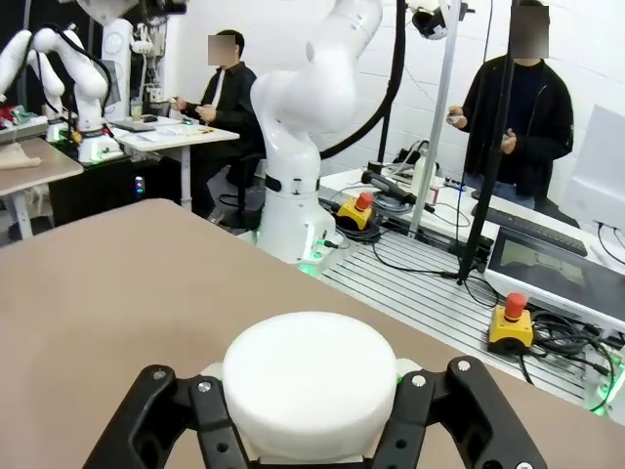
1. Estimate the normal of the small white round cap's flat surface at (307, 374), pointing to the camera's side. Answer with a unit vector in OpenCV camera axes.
(0.00, -0.88, -0.47)
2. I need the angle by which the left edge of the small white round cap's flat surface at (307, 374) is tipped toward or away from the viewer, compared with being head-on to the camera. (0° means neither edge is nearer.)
1° away from the viewer
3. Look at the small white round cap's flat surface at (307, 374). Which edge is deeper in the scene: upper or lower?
the upper edge
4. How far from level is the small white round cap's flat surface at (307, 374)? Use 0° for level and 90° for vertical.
5°
